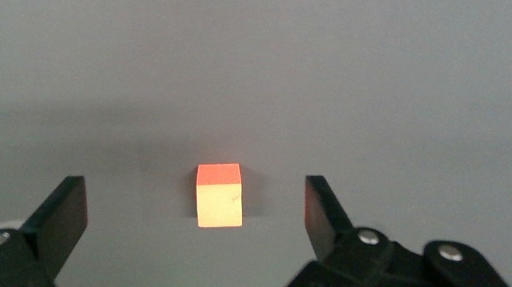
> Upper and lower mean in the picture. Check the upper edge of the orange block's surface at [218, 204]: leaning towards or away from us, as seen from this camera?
towards us
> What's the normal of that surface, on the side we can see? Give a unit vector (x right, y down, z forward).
[0.10, 0.33, -0.94]
